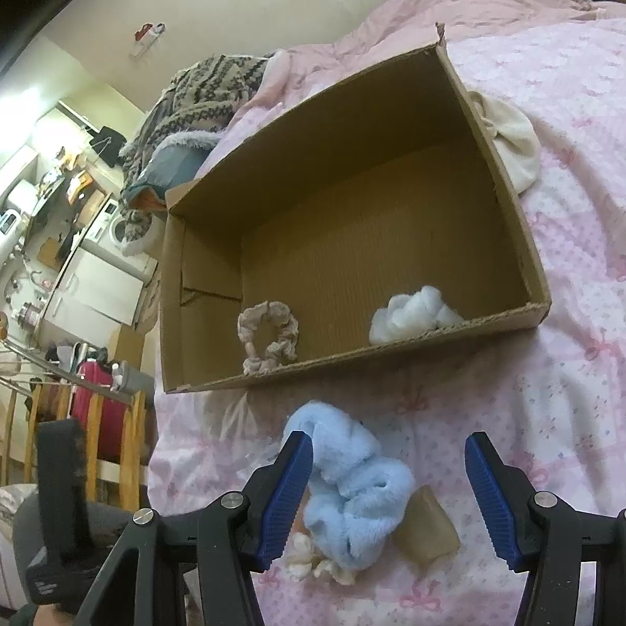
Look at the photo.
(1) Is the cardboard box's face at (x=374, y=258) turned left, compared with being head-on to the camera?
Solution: Yes
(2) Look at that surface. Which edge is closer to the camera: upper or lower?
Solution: The lower edge
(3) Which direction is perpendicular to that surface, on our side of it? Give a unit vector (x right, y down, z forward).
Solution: (-0.62, -0.17, -0.76)
